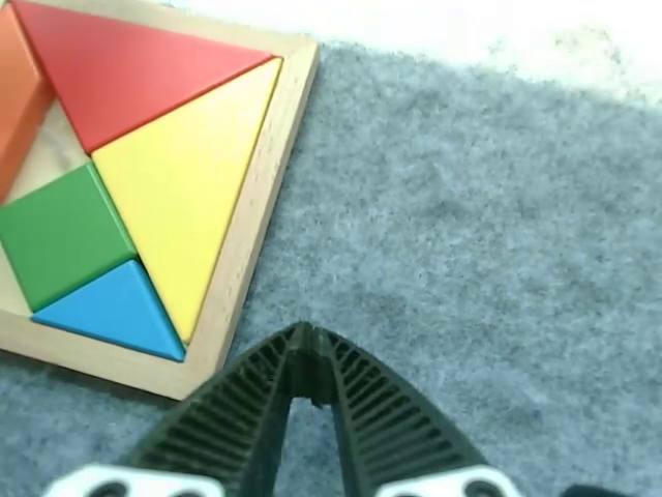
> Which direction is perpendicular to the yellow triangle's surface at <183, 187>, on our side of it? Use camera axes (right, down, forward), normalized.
x=-0.01, y=-0.21, z=-0.98
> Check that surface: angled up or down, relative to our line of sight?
Up.
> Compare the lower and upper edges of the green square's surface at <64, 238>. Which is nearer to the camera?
The lower edge.
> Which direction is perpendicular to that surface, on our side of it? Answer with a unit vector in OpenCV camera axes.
x=-0.03, y=-0.21, z=-0.98
